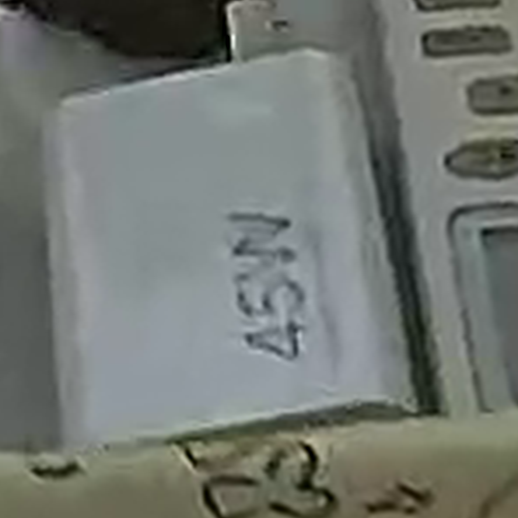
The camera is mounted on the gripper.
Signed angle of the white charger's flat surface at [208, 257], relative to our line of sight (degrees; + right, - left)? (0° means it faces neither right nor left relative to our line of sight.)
-9
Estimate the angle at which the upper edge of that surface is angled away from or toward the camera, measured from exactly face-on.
away by 29 degrees
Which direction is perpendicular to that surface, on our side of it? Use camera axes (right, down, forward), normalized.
x=-0.12, y=-0.48, z=-0.87
